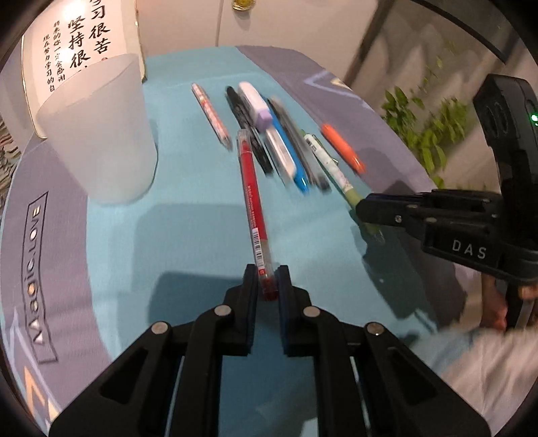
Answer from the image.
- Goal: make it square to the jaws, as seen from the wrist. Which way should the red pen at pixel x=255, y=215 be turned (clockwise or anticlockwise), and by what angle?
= turn it 14 degrees clockwise
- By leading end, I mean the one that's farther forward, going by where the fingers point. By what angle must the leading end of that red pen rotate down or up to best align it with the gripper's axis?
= turn it 50 degrees down
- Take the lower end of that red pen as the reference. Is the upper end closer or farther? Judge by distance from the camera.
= farther
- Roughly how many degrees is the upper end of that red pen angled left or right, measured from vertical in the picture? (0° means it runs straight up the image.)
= 10 degrees left
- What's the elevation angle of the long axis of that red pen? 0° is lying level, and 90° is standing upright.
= 1 degree
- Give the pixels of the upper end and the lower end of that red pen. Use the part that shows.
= x=241, y=129 and x=270, y=300
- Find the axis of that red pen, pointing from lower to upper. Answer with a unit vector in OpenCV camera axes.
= [-0.18, -0.89, 0.41]
